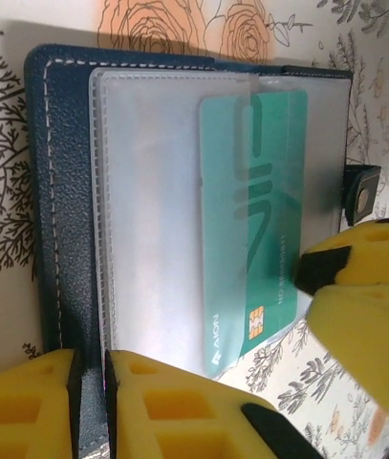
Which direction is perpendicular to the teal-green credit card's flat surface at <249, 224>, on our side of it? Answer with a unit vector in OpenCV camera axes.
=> [0.79, 0.13, -0.60]
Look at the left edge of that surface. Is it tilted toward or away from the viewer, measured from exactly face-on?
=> toward the viewer
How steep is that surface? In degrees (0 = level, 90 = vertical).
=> 2°
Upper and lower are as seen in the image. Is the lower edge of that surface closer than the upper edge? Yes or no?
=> no
